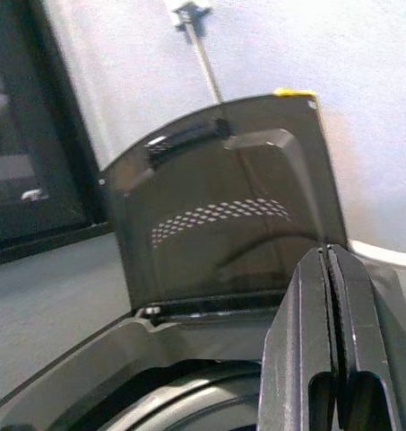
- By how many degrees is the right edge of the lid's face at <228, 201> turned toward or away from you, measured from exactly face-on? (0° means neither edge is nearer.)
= 36° toward
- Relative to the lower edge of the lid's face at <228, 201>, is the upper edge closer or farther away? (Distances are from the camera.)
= Closer
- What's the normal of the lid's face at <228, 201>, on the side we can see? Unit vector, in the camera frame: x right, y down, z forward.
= (-0.62, 0.25, -0.74)
